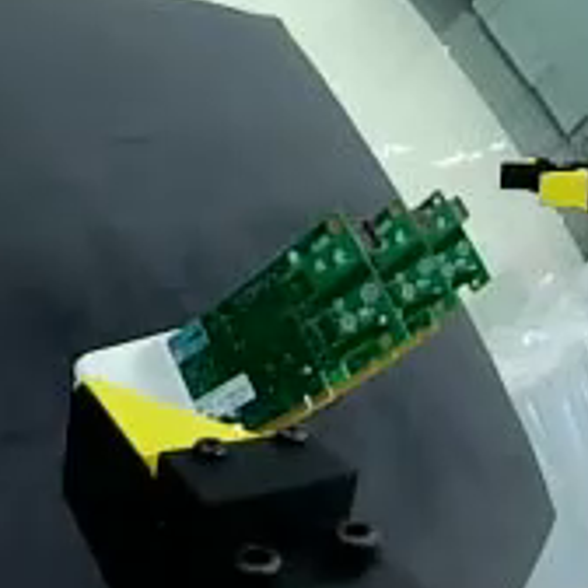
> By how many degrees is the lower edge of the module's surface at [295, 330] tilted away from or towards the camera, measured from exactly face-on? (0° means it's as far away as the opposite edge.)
away from the camera by 13°
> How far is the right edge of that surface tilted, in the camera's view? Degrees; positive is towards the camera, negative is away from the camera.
28
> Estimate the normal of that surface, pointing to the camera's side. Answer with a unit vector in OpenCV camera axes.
(-0.46, 0.16, -0.87)
